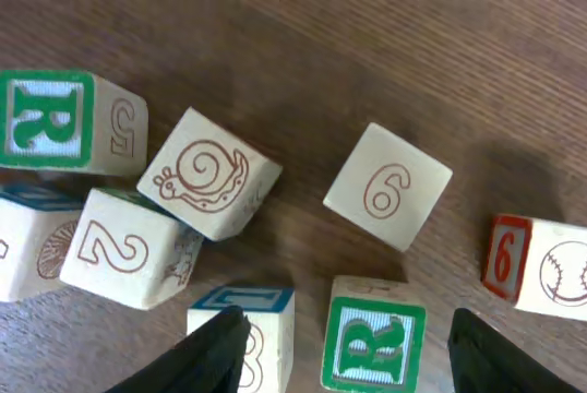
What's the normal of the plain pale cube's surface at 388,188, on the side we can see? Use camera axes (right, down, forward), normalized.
(-0.15, 0.01, -0.99)
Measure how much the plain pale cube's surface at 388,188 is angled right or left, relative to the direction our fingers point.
0 degrees.
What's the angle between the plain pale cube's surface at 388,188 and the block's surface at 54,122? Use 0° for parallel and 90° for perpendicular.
1 degree.
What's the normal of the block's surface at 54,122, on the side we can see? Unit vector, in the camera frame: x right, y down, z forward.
(-0.13, 0.00, -0.99)
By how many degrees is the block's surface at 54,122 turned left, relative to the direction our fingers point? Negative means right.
-1
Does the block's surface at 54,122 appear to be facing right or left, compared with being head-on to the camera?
Left.
